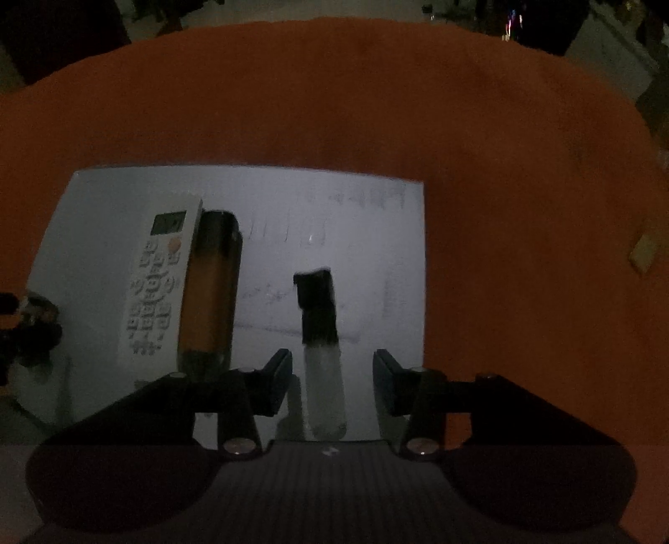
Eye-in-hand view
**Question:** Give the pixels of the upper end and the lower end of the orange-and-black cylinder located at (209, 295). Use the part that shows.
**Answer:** (223, 210) and (201, 381)

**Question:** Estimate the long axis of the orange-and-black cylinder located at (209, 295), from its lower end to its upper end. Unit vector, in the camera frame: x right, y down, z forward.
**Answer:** (0.02, -0.94, 0.35)

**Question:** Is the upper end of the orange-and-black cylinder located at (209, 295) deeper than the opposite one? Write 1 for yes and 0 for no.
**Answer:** 1

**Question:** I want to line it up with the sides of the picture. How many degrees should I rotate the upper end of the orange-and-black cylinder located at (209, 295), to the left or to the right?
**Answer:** Turn it to the left by 7°.

